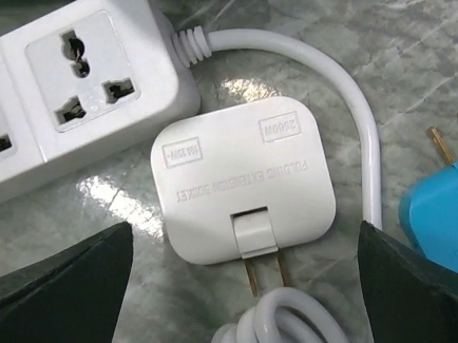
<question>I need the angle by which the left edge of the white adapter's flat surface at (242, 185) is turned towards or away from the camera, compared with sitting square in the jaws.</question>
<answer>0°</answer>
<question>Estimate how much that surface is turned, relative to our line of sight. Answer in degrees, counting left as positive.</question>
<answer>3</answer>
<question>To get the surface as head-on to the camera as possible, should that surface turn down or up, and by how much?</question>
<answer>turn it up by 2°</answer>
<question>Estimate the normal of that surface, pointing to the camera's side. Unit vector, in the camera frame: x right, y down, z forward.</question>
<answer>x=-0.08, y=0.00, z=-1.00</answer>
